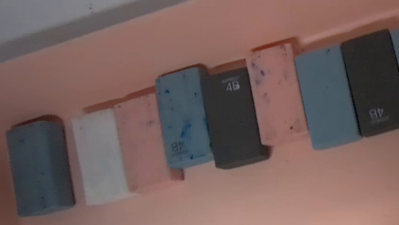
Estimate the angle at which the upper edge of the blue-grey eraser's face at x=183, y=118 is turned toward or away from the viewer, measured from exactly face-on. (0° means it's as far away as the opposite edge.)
14° away

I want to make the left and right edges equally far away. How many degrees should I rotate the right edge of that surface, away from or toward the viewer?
Turn it 40° away from the viewer

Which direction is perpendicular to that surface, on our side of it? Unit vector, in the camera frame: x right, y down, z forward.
(-0.60, -0.21, -0.77)

